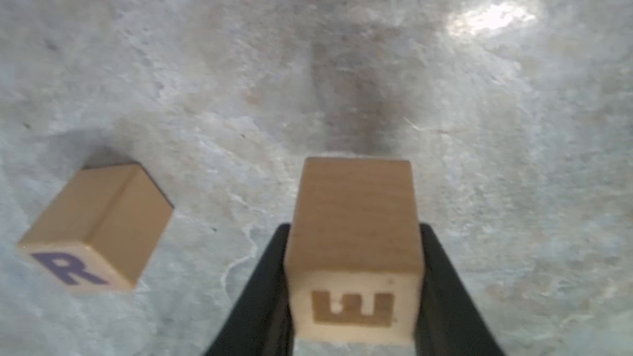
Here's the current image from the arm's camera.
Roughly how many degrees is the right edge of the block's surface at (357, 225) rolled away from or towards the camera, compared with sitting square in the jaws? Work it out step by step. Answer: Normal (right, down, forward): x=-0.09, y=-0.58, z=-0.81
Line between the fingertips: x=0.99, y=0.03, z=-0.12
Result: 0°
